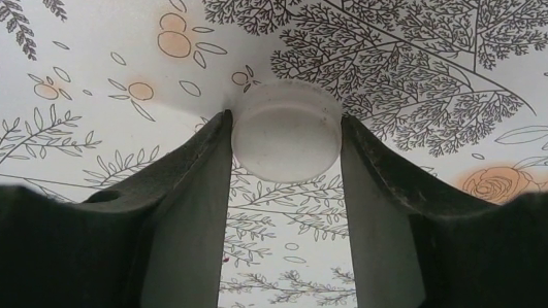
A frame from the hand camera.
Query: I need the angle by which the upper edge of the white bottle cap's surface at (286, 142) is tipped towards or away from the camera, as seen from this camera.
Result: 41° towards the camera
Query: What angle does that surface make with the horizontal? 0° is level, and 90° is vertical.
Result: 3°
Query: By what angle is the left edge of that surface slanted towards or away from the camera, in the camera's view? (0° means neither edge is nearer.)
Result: 1° away from the camera
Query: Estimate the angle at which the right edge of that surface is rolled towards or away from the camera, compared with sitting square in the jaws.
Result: 0°
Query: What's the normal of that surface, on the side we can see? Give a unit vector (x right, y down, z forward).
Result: (-0.04, 0.67, -0.74)
